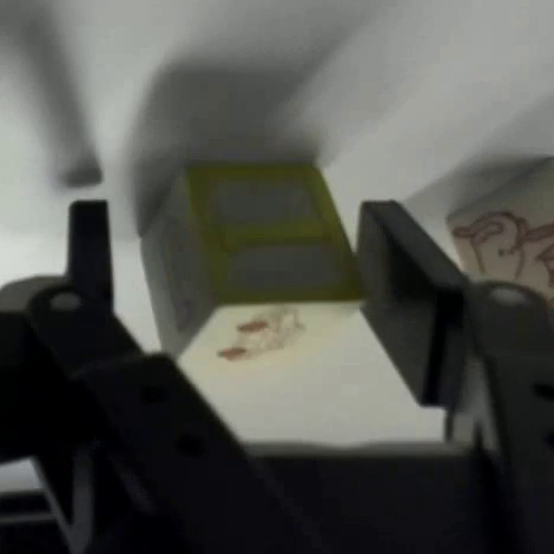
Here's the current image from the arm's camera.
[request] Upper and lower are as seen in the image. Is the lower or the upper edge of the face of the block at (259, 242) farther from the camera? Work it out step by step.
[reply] Normal (right, down, forward): x=0.33, y=-0.53, z=-0.78
Result: upper
